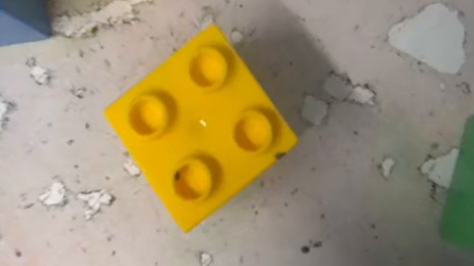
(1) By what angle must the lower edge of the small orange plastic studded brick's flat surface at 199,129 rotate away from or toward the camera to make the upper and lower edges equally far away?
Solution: turn it 4° away from the camera
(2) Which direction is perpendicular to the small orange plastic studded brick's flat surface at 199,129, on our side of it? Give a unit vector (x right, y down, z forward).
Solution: [0.03, -0.07, -1.00]
